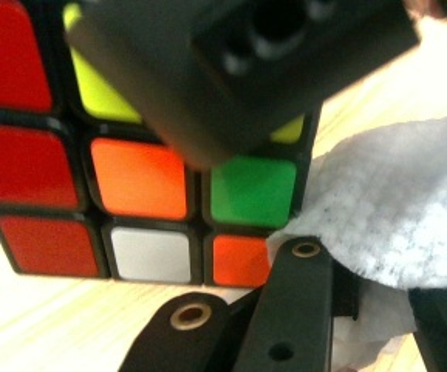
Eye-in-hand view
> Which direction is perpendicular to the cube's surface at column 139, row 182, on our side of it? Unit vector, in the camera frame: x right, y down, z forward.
x=-0.13, y=0.57, z=-0.81
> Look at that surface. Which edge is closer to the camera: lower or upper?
upper
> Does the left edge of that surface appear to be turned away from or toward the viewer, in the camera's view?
away
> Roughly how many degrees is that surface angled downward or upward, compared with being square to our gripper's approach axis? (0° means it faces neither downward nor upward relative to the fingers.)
18° down
